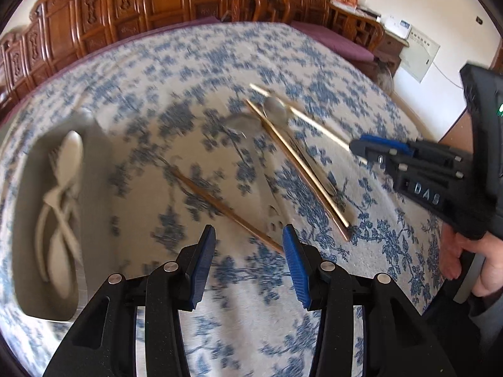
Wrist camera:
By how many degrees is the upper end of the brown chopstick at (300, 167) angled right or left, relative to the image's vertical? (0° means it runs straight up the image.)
Left by 37°.

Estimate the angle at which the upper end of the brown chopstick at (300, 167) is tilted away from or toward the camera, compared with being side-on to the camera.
Away by 24°.

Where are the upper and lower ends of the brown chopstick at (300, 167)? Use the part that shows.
(245, 99) and (350, 240)

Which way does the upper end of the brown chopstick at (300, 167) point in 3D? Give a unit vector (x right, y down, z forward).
(-0.47, -0.79, 0.38)

